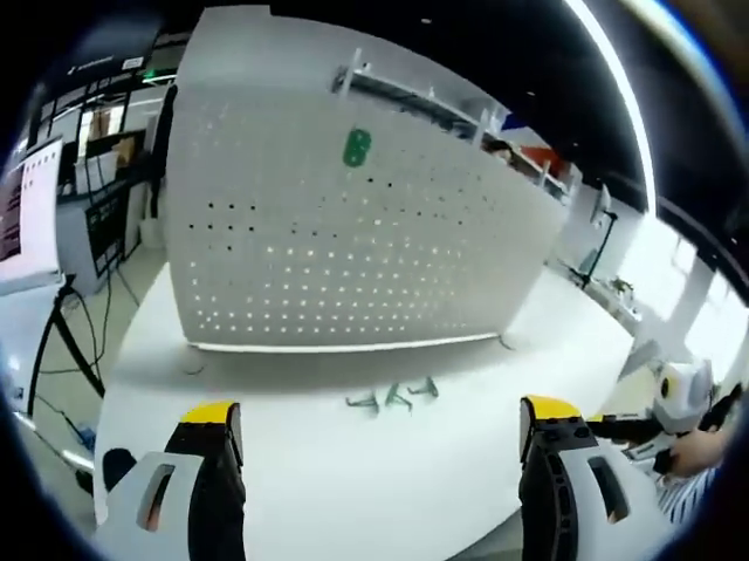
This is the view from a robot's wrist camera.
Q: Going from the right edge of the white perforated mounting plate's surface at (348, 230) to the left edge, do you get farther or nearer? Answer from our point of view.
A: Nearer
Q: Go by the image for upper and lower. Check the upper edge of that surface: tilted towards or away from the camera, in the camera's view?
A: Towards
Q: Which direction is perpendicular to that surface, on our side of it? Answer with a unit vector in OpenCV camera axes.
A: x=0.32, y=0.53, z=-0.78
